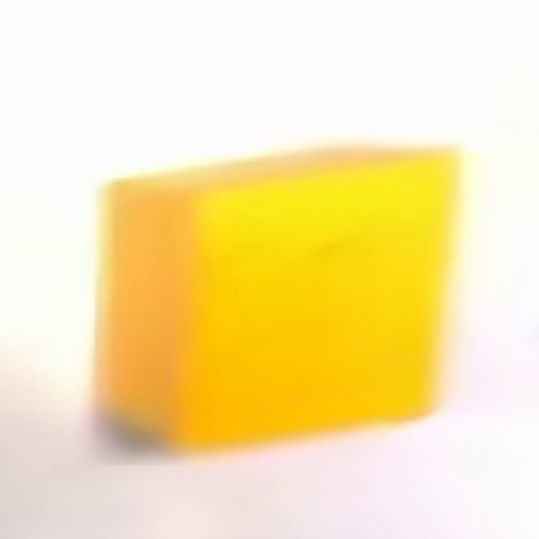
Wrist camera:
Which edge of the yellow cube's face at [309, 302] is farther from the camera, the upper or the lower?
Lower
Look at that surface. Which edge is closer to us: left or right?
Left
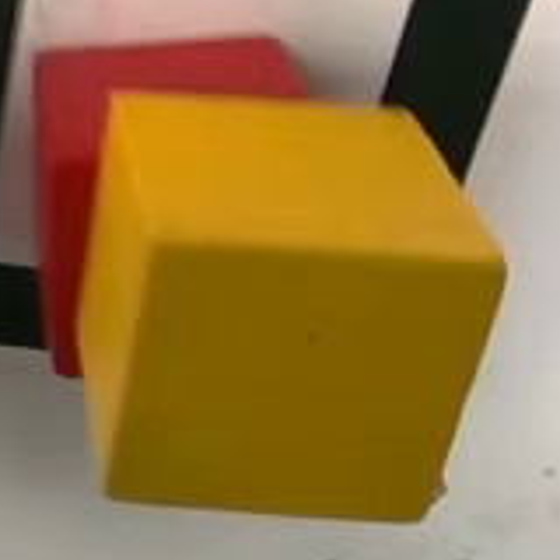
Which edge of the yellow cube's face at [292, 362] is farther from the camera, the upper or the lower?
Lower
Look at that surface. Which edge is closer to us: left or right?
Left
